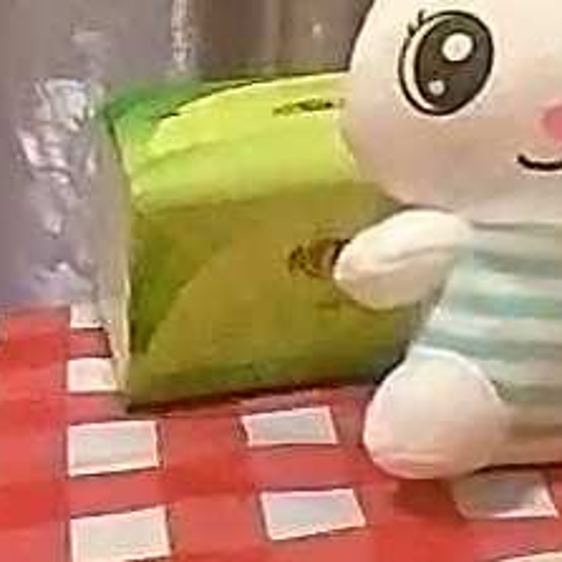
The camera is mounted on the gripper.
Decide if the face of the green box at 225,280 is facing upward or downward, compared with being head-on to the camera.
down
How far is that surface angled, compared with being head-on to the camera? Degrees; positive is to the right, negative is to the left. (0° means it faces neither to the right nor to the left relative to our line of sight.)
2
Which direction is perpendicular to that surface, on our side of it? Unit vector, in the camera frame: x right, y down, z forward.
(0.05, 0.37, -0.93)
